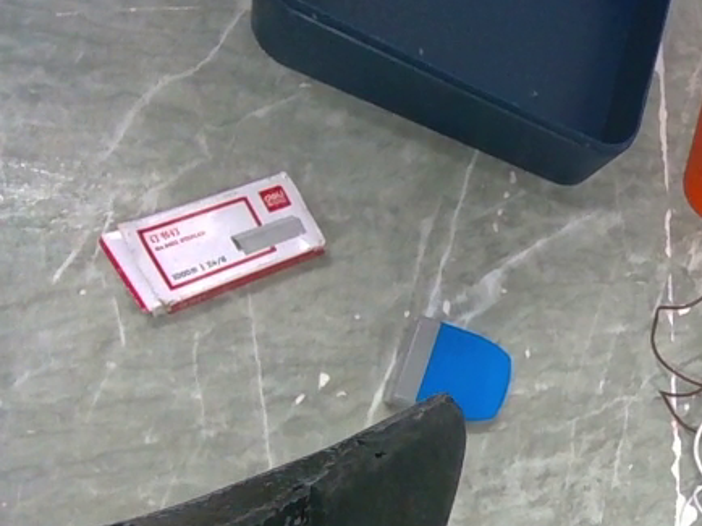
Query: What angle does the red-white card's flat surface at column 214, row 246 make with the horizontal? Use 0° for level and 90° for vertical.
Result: 0°
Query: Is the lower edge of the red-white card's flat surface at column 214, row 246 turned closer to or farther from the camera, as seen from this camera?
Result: closer
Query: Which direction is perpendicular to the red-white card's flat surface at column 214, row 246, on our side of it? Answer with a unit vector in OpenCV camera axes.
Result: (0.13, -0.21, -0.97)
